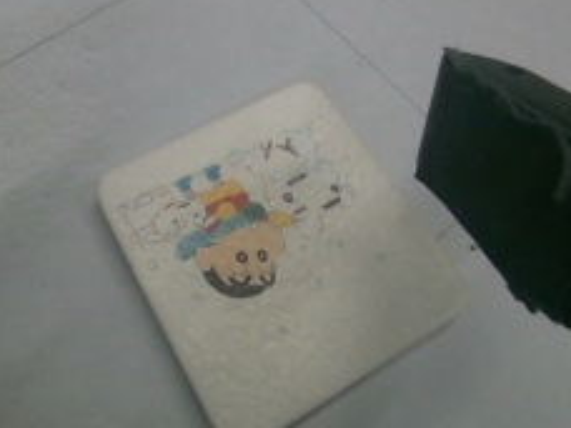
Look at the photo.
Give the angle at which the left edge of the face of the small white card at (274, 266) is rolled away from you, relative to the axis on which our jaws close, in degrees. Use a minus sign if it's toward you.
-2
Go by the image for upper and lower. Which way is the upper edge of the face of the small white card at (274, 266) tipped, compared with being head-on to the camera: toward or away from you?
Away from me
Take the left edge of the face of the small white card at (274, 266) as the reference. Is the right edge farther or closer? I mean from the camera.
Farther
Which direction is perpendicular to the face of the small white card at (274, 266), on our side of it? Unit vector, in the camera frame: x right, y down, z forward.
(0.24, -0.30, -0.92)
